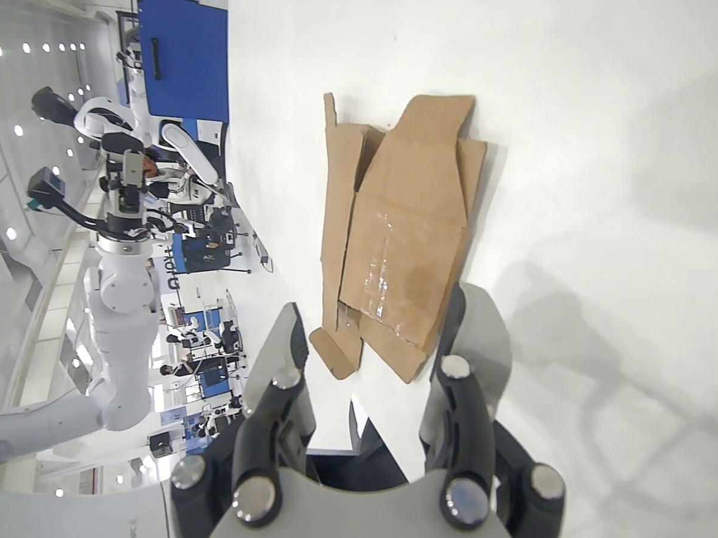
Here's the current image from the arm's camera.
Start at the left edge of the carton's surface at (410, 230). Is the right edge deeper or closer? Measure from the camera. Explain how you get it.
Normal (right, down, forward): x=-0.79, y=0.10, z=-0.60
Result: Closer.

